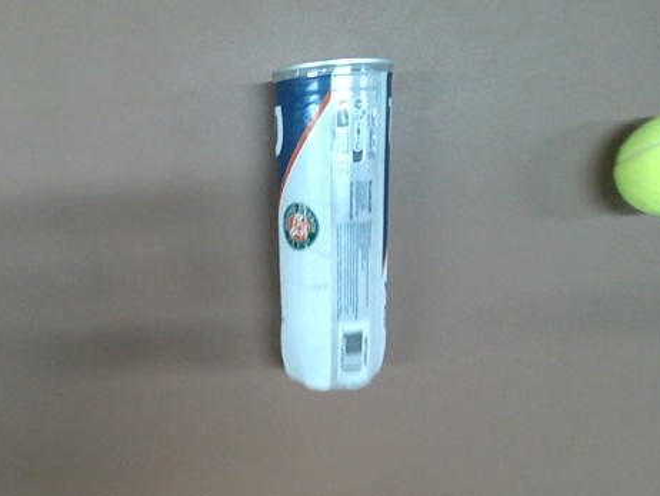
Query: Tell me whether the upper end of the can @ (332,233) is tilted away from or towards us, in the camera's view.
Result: Towards us
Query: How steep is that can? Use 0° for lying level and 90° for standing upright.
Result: 2 degrees
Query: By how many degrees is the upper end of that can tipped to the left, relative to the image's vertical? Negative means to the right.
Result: 0
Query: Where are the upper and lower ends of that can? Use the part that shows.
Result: (332,60) and (331,389)
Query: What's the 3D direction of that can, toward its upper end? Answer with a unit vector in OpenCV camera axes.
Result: (-0.01, -0.99, -0.16)
